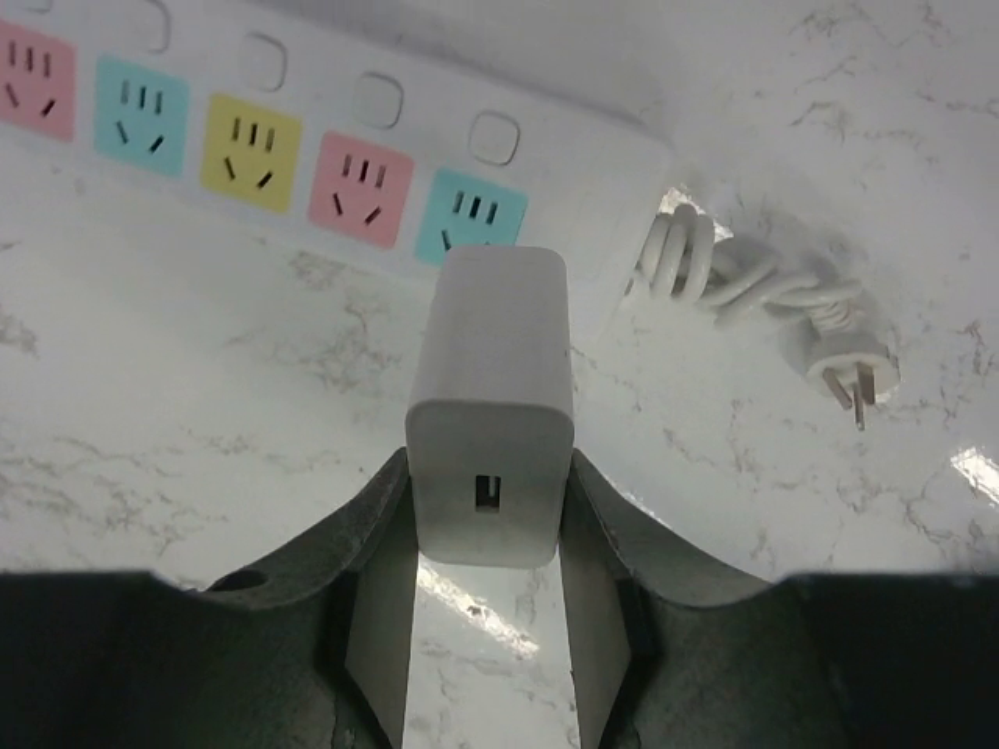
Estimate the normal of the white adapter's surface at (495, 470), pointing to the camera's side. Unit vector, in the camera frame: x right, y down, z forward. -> (-0.06, 0.55, -0.83)
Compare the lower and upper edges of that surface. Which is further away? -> Lower.
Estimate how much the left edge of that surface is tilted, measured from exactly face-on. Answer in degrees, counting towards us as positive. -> -5
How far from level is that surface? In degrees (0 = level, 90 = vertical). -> 13 degrees.
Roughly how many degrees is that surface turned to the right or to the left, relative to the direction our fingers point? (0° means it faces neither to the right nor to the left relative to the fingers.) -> Left by 4 degrees.
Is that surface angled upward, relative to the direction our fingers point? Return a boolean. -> True
